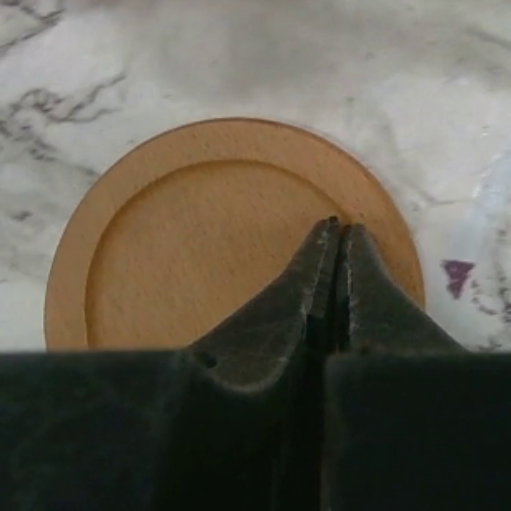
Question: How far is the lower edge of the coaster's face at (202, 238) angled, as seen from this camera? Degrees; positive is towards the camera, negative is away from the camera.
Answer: -6

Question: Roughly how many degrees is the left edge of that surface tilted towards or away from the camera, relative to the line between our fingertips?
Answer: 1° away from the camera

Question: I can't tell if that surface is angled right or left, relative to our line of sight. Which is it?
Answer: left

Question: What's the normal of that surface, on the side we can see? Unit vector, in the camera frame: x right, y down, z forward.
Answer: x=-0.20, y=0.13, z=-0.97

